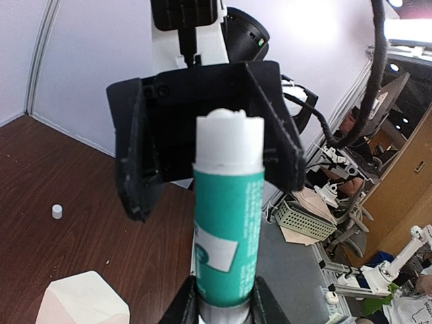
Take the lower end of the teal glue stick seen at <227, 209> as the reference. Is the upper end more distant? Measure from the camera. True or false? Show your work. Ends: upper <229, 109>; lower <224, 310>
Axis, lower to upper (right, down, forward): (0.01, -0.98, -0.18)
Result: False
